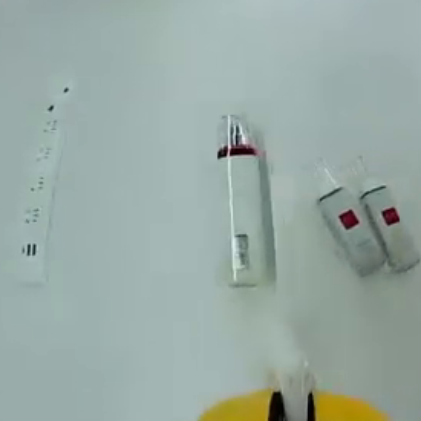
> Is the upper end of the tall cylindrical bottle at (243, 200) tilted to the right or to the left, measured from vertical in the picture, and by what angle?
5 deg left.
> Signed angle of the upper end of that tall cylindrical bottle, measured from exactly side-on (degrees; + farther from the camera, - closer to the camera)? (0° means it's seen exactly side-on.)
21
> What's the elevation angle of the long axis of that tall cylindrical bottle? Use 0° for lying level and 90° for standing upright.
1 deg.
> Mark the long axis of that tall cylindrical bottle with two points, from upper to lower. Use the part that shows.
(237, 114) and (252, 285)
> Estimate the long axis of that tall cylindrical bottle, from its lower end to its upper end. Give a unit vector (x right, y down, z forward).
(-0.06, -0.95, 0.32)
